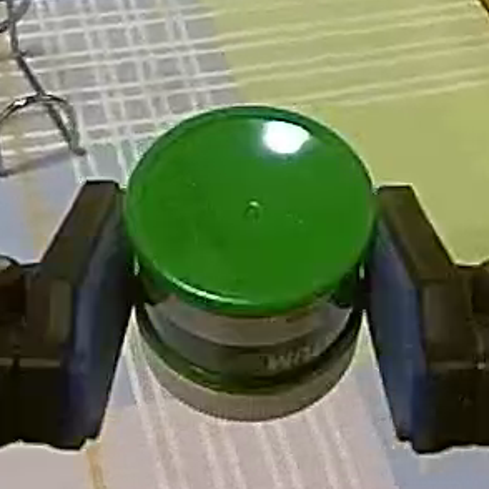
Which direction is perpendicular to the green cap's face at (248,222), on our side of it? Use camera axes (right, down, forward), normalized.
x=-0.02, y=-0.59, z=-0.81
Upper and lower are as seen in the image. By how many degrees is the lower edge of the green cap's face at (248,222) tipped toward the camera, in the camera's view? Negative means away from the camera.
37
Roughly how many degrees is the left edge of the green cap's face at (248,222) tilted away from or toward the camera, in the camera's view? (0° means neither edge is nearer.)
Away by 1°.
